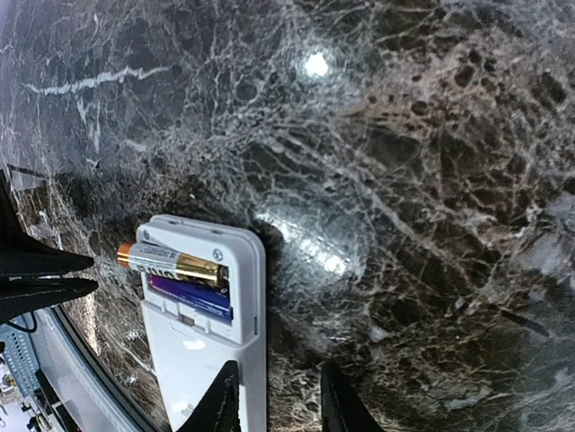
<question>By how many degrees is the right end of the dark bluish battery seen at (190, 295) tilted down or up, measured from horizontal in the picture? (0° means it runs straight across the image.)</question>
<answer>Down by 20 degrees</answer>
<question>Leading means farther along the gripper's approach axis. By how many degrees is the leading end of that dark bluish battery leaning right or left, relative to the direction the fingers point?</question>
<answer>Left by 63 degrees</answer>
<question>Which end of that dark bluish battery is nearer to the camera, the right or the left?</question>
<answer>Right</answer>
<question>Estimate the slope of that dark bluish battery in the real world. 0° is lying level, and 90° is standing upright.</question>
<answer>4 degrees</answer>
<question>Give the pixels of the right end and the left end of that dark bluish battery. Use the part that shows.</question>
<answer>(235, 310) and (146, 278)</answer>
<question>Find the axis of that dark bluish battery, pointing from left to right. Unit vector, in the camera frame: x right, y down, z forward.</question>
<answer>(0.90, 0.11, -0.42)</answer>
